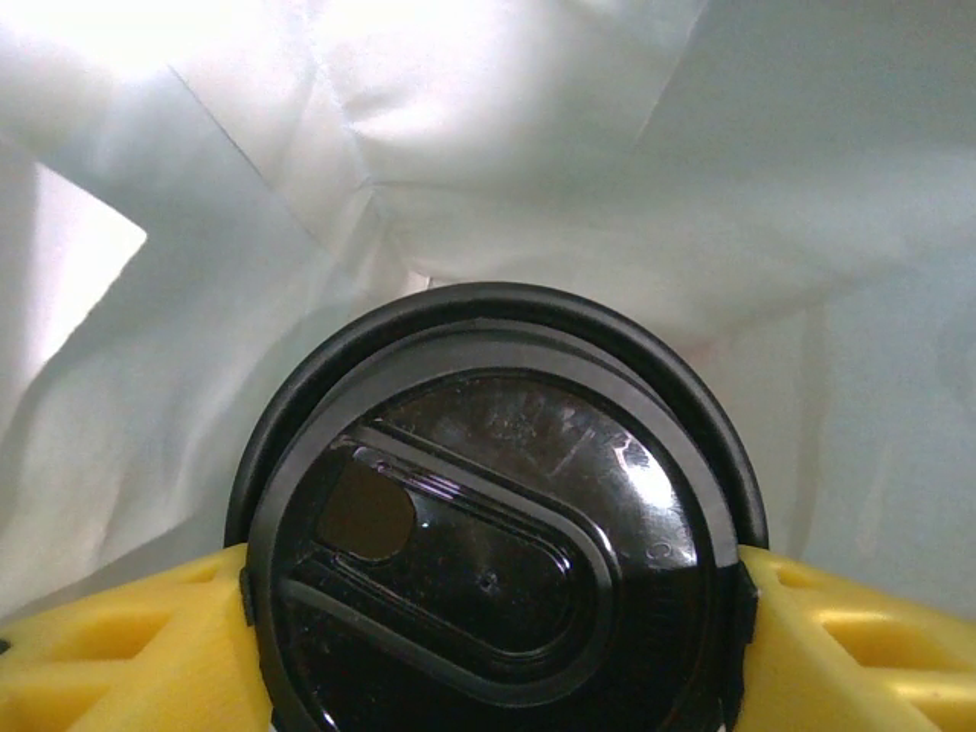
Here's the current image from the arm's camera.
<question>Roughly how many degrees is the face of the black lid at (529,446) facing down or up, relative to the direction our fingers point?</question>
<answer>up by 26°</answer>
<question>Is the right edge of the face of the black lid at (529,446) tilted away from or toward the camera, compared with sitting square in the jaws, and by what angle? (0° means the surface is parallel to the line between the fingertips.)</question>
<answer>away by 6°</answer>
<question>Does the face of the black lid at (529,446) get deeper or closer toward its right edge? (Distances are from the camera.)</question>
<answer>deeper</answer>
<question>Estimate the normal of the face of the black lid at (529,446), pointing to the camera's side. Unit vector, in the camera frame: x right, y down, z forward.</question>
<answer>x=0.09, y=0.02, z=-1.00</answer>
